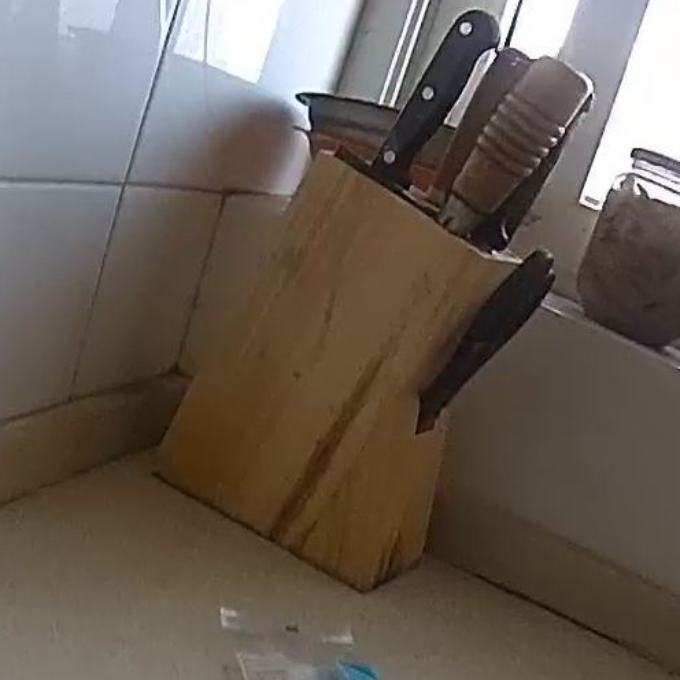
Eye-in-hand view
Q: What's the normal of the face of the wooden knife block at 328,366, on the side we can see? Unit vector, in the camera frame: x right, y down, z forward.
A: (-0.48, 0.02, -0.88)
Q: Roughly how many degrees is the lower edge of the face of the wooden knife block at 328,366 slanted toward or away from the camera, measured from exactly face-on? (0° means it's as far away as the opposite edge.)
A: 3° away from the camera
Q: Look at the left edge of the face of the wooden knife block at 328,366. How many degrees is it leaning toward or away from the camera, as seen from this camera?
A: 29° away from the camera
